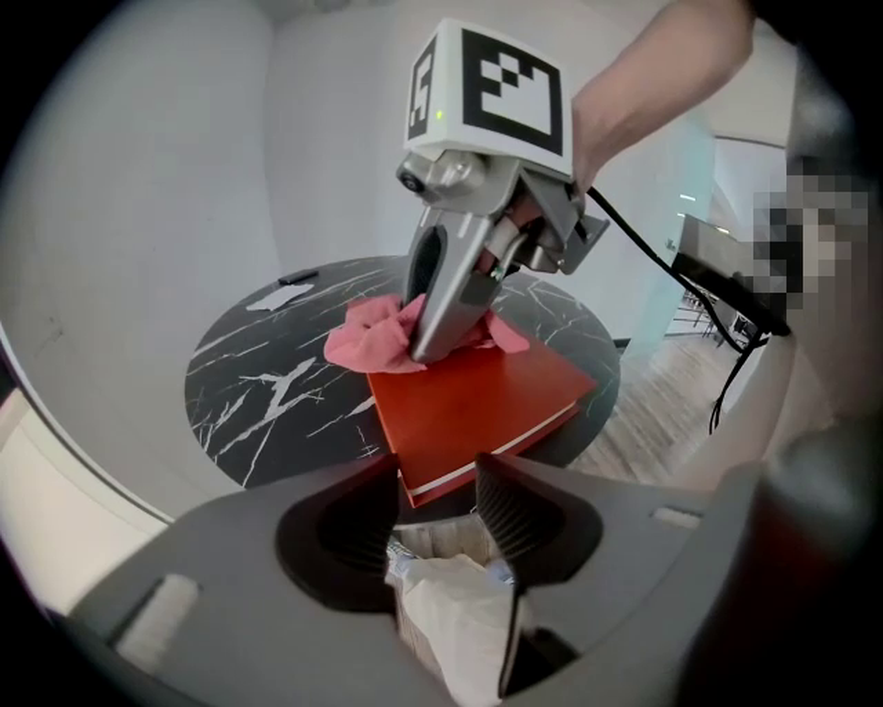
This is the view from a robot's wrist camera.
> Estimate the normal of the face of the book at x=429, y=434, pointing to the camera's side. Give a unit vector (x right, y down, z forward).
x=0.06, y=-0.78, z=-0.62
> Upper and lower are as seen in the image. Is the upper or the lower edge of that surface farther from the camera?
The upper edge
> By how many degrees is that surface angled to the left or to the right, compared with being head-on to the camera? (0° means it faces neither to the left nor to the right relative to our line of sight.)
1° to the right
